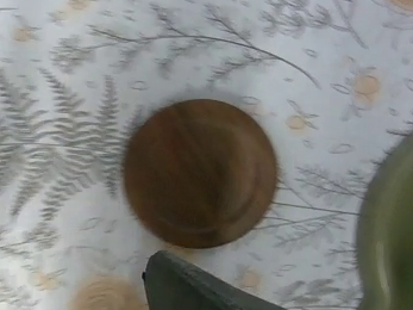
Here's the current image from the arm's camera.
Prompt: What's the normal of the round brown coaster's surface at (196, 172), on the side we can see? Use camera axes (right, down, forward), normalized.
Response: x=0.16, y=-0.08, z=-0.98

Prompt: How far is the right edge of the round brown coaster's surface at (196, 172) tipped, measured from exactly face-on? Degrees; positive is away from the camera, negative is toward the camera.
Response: 8

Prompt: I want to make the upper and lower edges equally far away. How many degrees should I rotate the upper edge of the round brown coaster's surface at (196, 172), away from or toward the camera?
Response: turn it toward the camera by 3°

